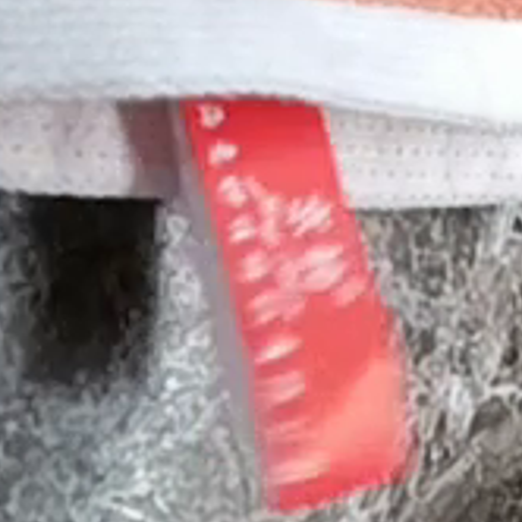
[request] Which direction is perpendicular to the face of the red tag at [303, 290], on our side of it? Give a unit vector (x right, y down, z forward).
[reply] (0.23, -0.13, -0.96)
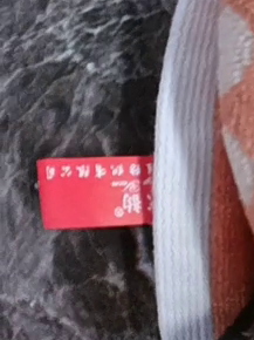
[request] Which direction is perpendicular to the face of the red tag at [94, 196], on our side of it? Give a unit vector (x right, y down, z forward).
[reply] (-0.11, 0.06, -0.99)
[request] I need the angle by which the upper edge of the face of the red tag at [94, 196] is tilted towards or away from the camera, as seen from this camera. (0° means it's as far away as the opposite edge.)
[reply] 7 degrees towards.
